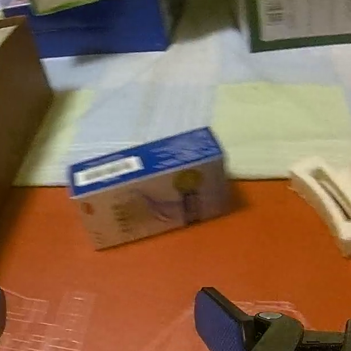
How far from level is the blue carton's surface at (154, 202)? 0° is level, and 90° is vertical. 85 degrees
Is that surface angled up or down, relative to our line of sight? down
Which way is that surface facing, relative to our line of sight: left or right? right
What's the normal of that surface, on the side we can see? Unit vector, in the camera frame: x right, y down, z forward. x=0.25, y=0.62, z=-0.75
